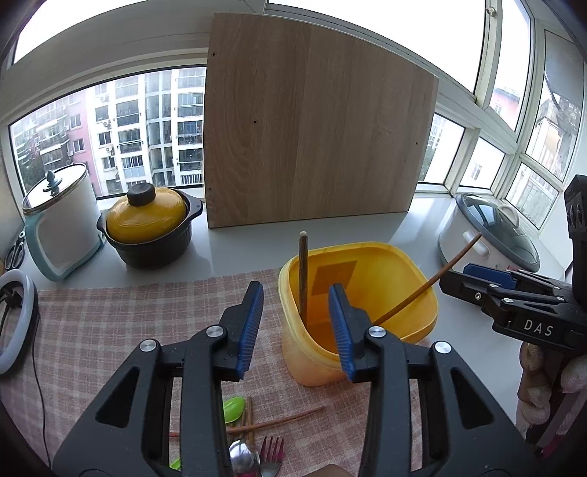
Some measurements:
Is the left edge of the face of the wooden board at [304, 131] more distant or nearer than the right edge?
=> nearer
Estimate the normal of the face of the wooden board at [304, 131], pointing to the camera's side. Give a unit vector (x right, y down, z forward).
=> (0.34, 0.55, -0.76)
